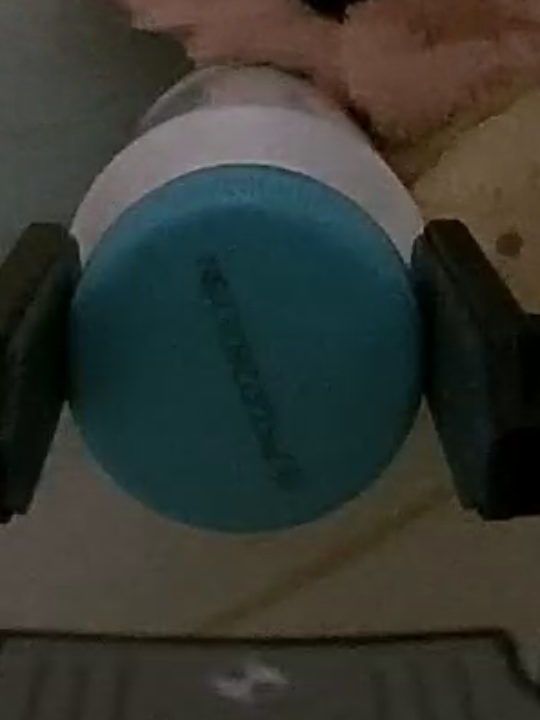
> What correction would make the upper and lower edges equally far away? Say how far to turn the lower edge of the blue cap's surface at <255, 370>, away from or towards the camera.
Turn it towards the camera by 17 degrees.
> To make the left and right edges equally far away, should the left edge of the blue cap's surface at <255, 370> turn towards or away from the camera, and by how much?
Turn it towards the camera by 3 degrees.
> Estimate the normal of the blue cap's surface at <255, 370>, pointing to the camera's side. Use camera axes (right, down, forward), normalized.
x=-0.03, y=0.29, z=-0.96
